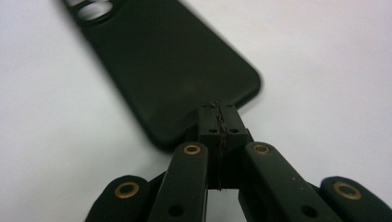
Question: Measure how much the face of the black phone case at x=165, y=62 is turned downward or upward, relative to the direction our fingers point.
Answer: 45 degrees upward

